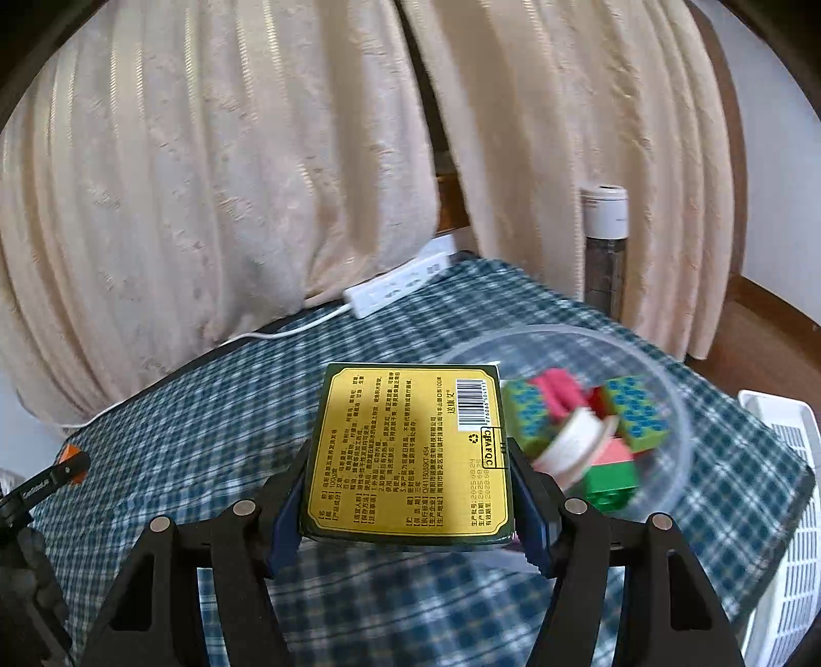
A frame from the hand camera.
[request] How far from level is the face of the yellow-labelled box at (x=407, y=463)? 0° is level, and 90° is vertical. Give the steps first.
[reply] Normal (right, down, forward): (-0.02, -0.68, -0.73)
Up: (-0.24, -0.83, -0.50)
Result: 20 deg
